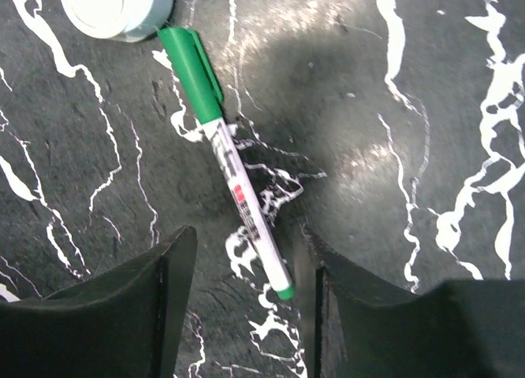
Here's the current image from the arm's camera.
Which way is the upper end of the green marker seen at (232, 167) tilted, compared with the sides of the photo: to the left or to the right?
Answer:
left
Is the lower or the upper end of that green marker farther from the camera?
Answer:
lower
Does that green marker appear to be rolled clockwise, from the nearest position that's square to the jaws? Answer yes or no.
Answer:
no
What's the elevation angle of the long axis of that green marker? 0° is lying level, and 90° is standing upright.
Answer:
0 degrees
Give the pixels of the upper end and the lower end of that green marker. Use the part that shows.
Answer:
(174, 24) and (286, 300)
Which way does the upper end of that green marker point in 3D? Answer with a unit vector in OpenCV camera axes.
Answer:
(-0.34, -0.89, -0.31)
